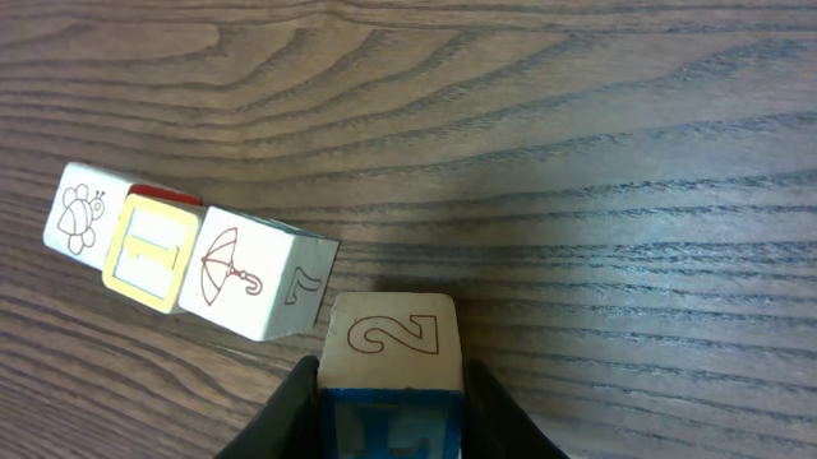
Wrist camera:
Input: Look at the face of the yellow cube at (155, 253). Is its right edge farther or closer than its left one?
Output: closer
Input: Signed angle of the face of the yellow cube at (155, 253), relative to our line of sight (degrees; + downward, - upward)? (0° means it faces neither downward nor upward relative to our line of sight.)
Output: -6
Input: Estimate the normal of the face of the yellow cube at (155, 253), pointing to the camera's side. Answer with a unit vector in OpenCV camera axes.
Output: x=-0.27, y=-0.11, z=-0.96
